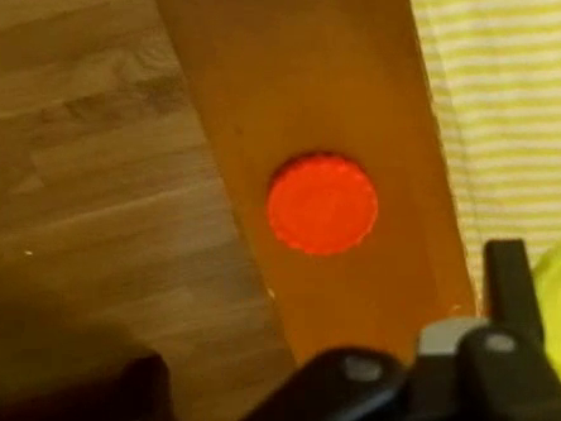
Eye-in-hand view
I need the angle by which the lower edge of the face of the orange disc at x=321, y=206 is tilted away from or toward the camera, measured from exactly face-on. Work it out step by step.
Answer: Normal (right, down, forward): x=0.00, y=0.51, z=-0.86
Result: 30° away
